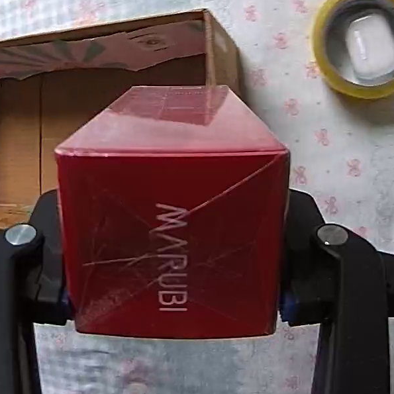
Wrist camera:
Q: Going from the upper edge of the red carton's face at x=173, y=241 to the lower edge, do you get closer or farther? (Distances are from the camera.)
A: Farther.
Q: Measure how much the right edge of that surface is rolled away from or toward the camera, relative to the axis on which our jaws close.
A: 1 degree toward.
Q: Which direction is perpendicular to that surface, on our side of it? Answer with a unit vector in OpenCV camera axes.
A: (0.04, 0.34, -0.94)
